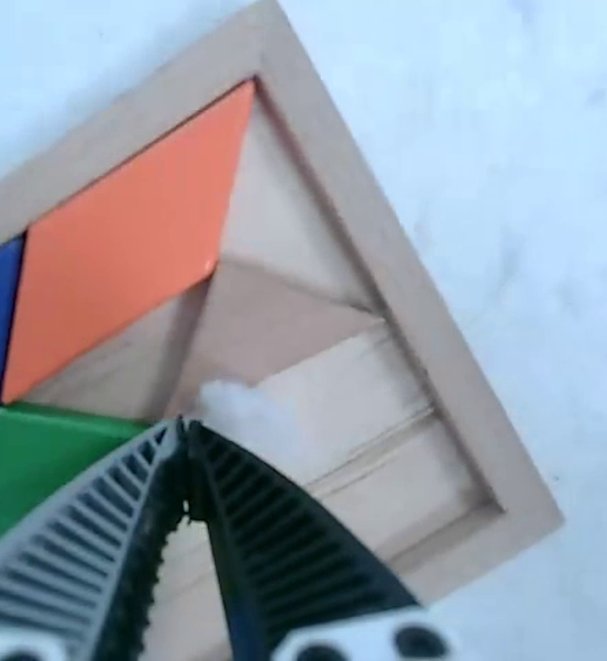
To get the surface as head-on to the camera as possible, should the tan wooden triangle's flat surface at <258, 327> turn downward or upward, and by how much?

turn it up by 15°

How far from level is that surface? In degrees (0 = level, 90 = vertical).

6°

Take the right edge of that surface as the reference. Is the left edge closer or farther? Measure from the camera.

closer

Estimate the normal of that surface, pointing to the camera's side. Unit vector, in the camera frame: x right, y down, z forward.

(0.22, 0.26, -0.94)

